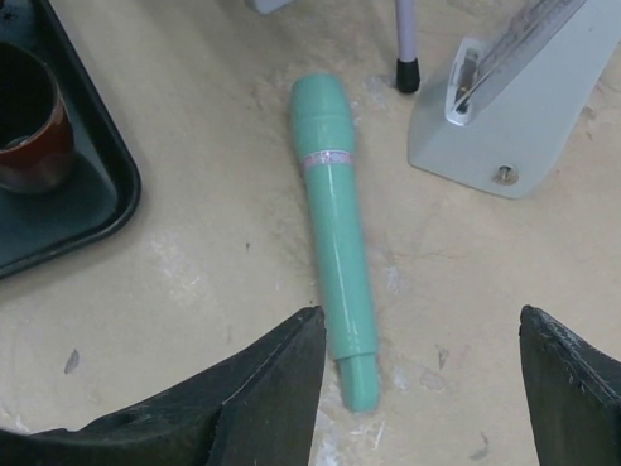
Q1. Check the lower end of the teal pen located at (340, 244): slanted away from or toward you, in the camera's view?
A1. toward me

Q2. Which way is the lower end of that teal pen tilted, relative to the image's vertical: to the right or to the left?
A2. to the right

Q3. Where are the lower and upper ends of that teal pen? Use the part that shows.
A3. (364, 411) and (316, 74)

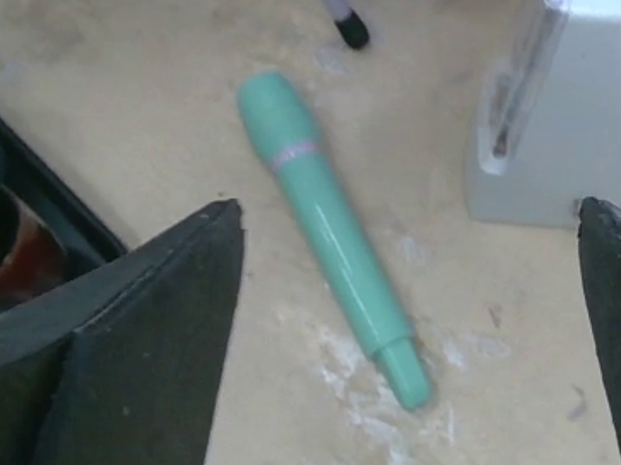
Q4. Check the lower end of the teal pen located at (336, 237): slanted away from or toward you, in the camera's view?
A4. toward me

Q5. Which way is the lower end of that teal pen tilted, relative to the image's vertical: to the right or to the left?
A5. to the right

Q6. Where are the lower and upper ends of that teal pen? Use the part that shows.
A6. (422, 405) and (254, 75)

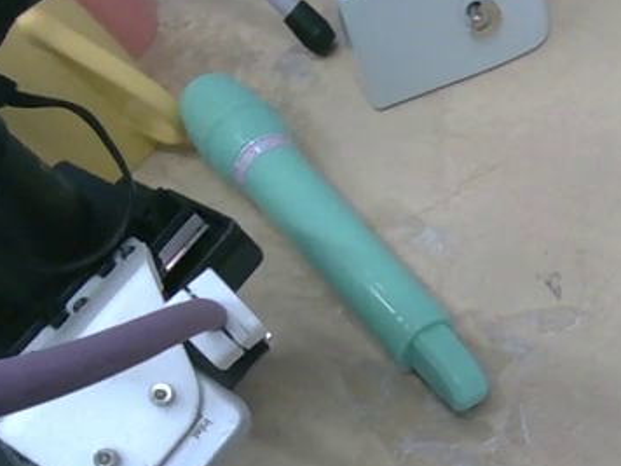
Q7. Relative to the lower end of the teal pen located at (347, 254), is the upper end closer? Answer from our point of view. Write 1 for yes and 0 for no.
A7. 0

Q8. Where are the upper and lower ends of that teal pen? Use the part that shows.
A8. (190, 84) and (482, 400)

